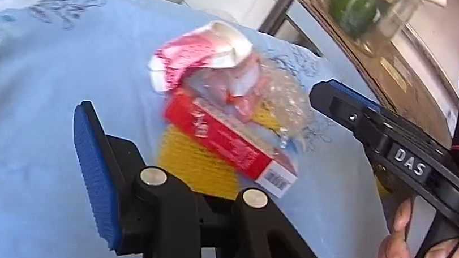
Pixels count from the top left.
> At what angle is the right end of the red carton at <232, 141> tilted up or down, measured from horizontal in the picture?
35 degrees down
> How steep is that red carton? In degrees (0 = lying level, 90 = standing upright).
1 degree
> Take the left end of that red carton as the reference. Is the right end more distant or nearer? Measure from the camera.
more distant
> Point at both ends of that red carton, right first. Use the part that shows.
<293, 184> and <169, 99>
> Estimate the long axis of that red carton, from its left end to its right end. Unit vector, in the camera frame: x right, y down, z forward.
x=0.78, y=0.53, z=0.34
